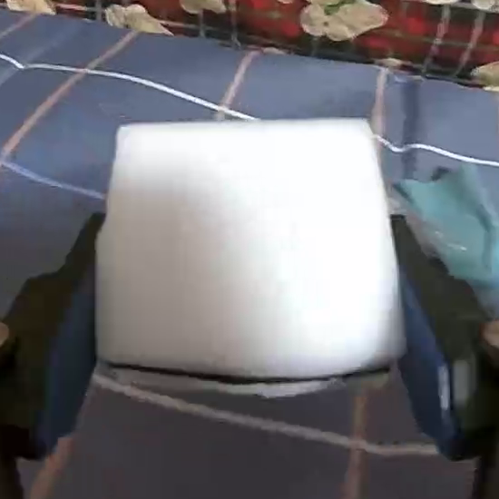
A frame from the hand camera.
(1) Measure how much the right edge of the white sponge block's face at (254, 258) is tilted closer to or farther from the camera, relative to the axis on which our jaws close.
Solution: 1 degree farther
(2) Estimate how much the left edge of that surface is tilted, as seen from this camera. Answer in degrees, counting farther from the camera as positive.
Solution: -3
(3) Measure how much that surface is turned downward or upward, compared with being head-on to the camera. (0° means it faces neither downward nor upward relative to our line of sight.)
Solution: 21 degrees up
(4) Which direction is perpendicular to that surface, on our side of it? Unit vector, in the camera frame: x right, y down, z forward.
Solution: (0.04, -0.37, -0.93)
